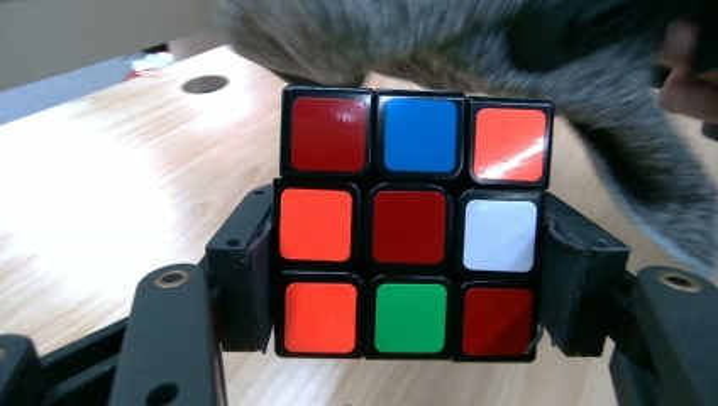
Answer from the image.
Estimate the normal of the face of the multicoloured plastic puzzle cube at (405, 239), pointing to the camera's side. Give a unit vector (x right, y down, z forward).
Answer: [-0.05, -0.03, -1.00]
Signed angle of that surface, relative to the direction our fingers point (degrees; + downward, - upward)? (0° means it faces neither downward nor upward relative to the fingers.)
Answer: -19
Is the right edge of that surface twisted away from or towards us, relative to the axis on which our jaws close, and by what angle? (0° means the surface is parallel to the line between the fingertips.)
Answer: 3 degrees towards
